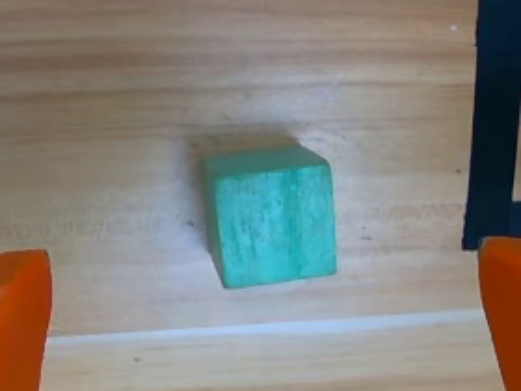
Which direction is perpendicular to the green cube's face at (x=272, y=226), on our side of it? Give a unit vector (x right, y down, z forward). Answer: (0.16, 0.19, -0.97)
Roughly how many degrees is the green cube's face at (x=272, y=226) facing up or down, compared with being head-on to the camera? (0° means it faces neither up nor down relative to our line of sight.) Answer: Down by 14 degrees
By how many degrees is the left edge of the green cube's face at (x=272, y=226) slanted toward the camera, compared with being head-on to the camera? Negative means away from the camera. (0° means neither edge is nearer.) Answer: 10
